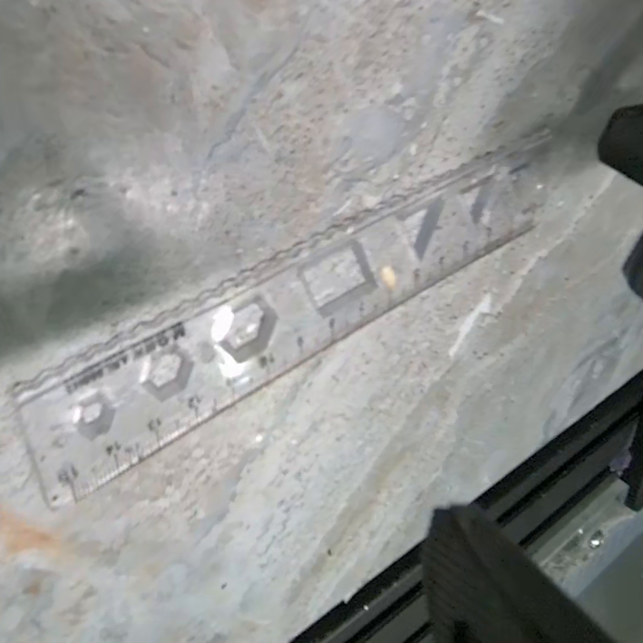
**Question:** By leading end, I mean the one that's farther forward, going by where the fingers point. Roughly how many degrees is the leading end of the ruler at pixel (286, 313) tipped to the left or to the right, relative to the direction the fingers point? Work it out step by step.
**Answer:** Ends: right (557, 168); left (28, 451)
Axis, left to right (right, down, forward): [0.76, -0.41, 0.50]
Fingers: [-0.17, -0.61, 0.77]
Result: to the right by 60 degrees

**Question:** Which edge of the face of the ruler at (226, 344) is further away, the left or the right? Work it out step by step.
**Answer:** Normal (right, down, forward): [0.65, 0.47, -0.60]
Result: the right edge

